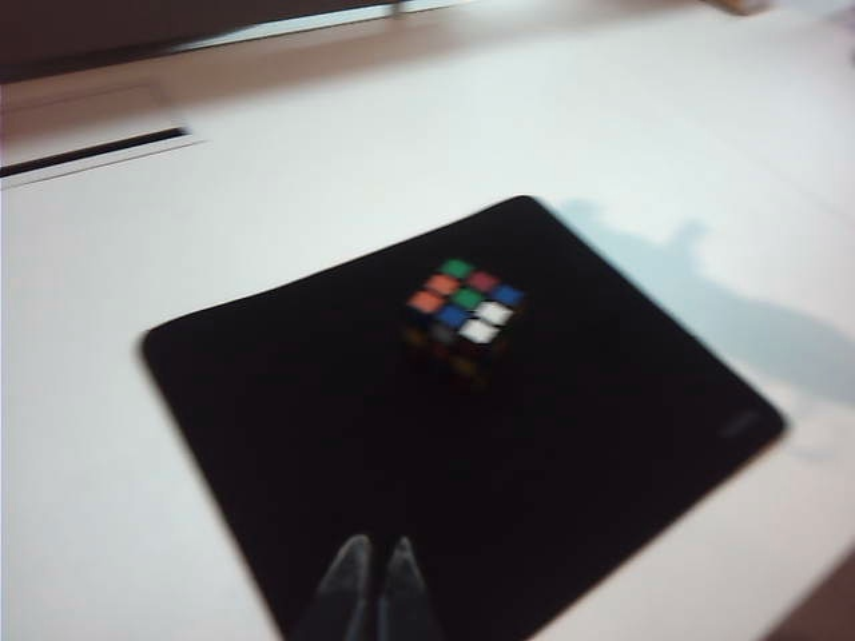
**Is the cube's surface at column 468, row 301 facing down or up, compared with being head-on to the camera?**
Up.

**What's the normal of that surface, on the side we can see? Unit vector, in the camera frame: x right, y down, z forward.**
[0.11, -0.63, -0.77]

